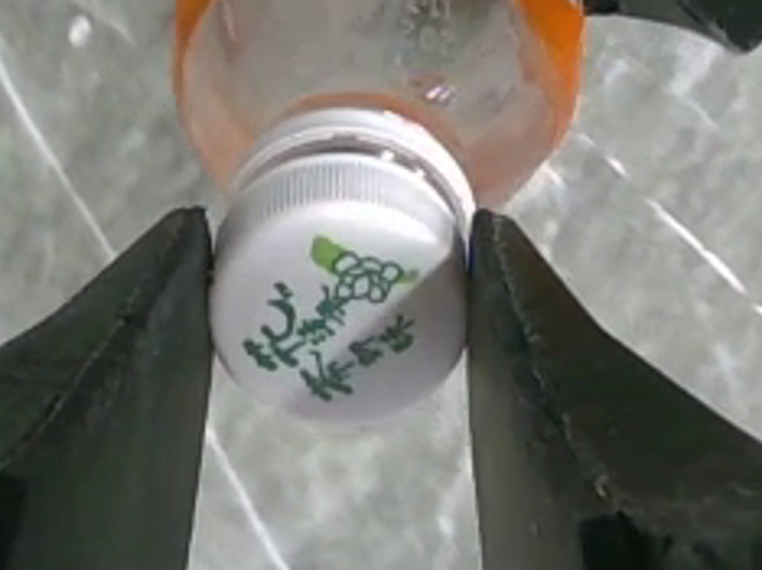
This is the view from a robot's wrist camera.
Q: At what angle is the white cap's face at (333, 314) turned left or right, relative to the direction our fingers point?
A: right by 3 degrees
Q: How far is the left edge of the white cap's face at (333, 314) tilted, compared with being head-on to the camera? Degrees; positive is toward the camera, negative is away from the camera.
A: 1
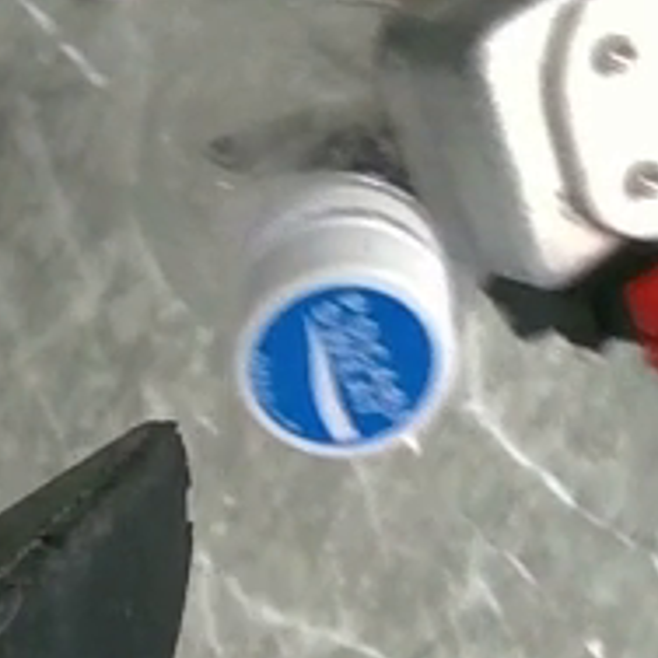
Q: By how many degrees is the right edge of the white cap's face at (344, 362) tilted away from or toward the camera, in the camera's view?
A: away by 2 degrees
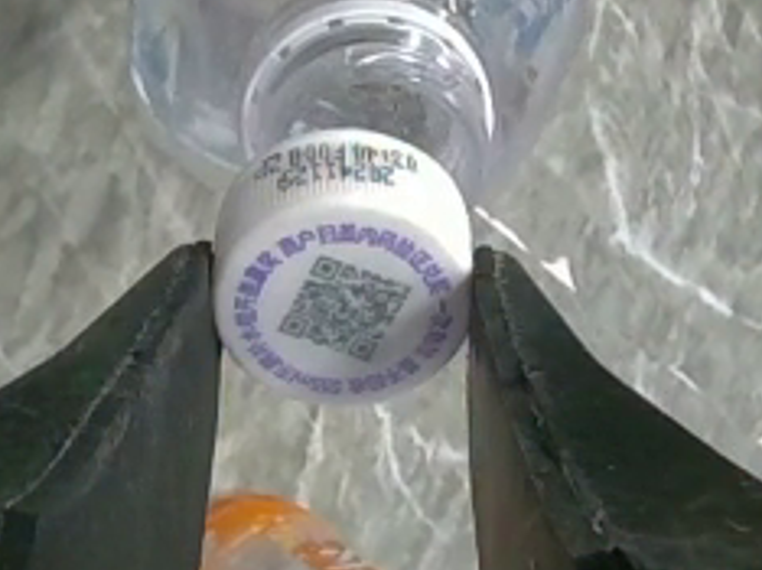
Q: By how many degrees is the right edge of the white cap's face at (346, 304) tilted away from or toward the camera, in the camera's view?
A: 0 degrees
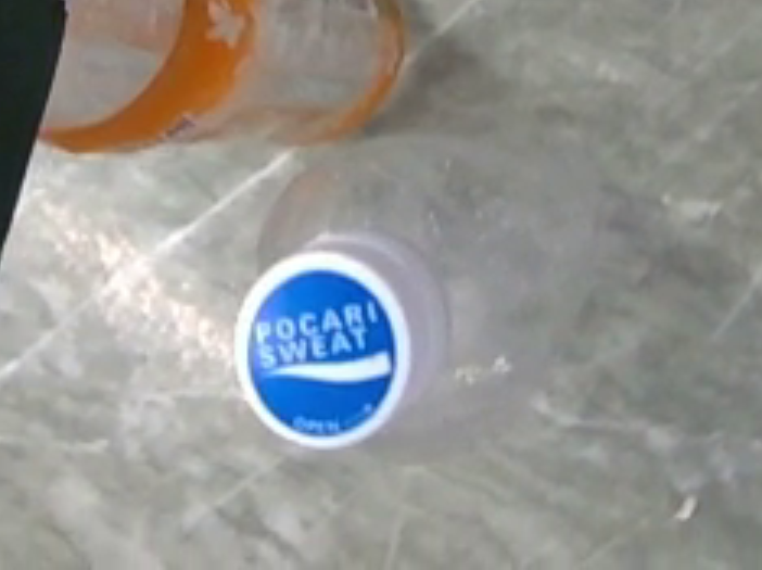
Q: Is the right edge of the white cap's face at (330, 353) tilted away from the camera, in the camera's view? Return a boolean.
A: false
